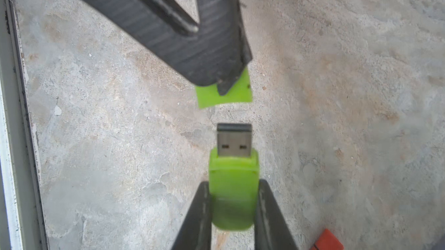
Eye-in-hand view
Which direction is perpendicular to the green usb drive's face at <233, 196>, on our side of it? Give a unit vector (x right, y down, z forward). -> [-0.07, 0.44, -0.90]
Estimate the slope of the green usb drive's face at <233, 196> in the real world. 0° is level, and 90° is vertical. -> 26 deg
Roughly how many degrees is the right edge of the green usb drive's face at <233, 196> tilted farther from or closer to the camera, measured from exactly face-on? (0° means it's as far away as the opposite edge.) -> 2 deg closer to the camera
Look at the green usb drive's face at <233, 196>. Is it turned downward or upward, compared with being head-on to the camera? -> Downward
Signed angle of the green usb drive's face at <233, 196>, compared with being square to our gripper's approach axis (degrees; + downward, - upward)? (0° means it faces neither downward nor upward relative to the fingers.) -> -15
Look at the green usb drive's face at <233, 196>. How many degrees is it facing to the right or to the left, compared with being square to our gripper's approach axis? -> 1 deg to the left
